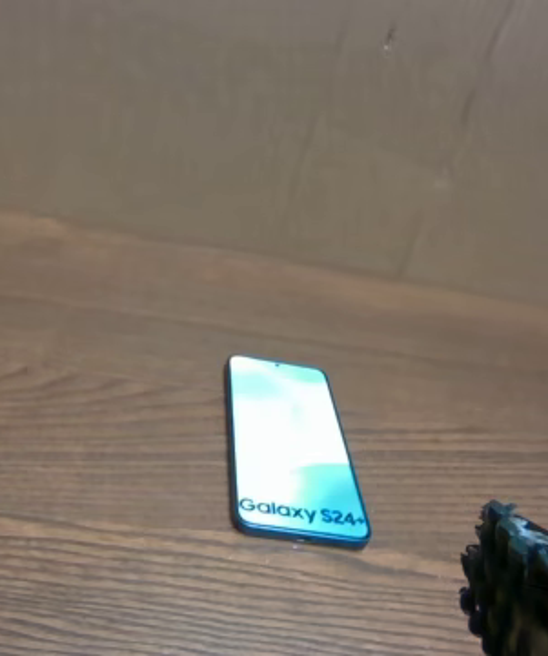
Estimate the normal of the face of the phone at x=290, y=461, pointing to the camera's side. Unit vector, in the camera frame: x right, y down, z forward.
[0.26, -0.83, -0.49]
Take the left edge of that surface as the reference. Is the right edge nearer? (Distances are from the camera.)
no
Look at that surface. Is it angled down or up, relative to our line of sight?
up
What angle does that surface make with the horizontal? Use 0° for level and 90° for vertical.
1°
